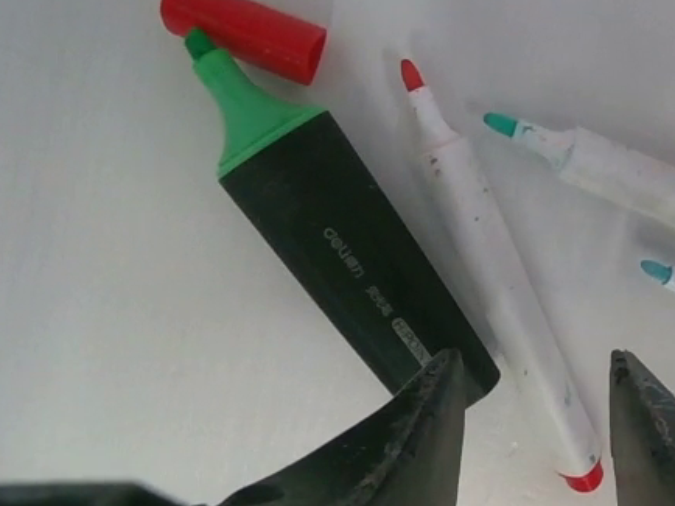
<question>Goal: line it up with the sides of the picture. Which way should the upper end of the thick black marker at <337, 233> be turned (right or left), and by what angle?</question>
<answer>Turn it right by 34°.</answer>
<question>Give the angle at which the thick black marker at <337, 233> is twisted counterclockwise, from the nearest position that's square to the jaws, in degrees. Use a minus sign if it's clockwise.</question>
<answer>34</answer>
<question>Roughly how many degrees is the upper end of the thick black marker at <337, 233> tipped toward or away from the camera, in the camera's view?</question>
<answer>Toward the camera by 3°.</answer>
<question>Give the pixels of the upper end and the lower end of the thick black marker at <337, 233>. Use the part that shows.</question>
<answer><196, 28> and <460, 411></answer>
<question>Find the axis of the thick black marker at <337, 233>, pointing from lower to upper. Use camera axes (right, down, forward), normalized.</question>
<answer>[-0.55, -0.83, -0.08]</answer>
